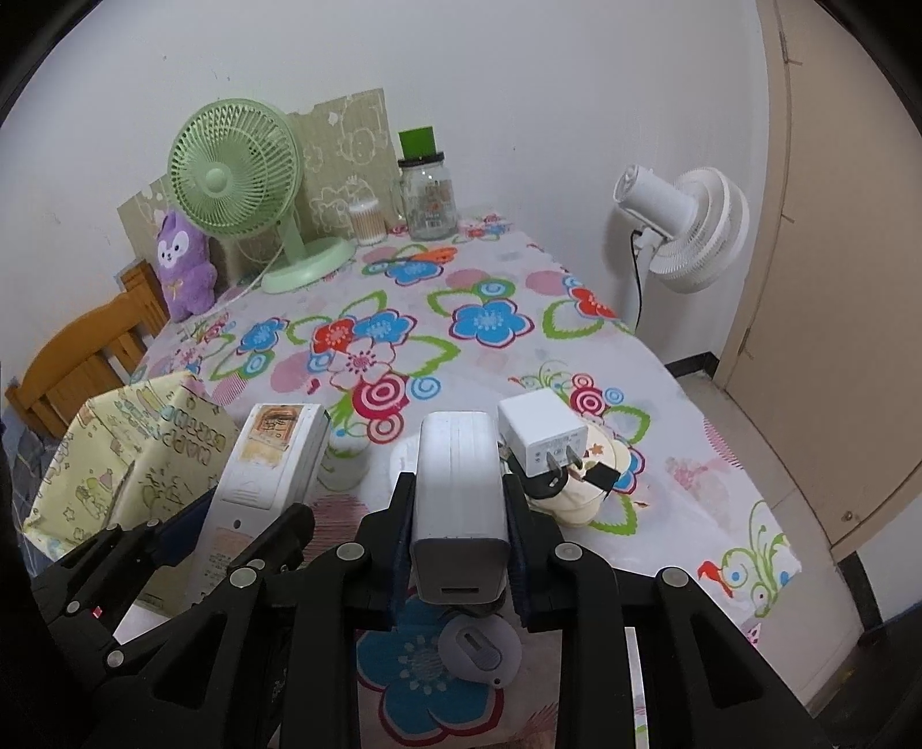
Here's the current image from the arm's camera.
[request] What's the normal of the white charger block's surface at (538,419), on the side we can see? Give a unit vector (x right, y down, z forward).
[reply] [-0.16, -0.83, -0.53]
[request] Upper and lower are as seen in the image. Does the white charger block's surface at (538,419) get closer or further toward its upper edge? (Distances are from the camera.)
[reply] Further.
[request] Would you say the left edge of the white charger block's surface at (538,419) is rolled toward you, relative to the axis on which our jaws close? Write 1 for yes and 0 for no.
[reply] 0
